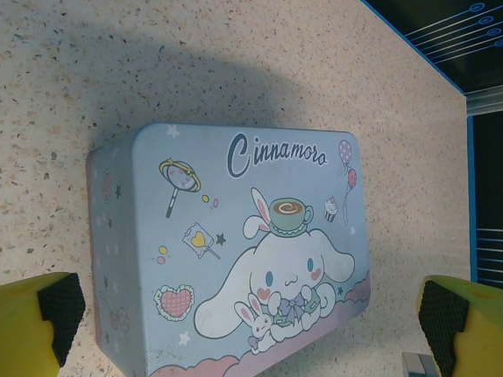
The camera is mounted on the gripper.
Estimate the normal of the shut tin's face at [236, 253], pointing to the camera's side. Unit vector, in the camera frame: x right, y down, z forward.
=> [0.66, -0.03, -0.75]
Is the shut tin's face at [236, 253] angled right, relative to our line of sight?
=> Yes
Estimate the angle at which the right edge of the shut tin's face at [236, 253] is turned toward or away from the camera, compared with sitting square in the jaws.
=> 41° away
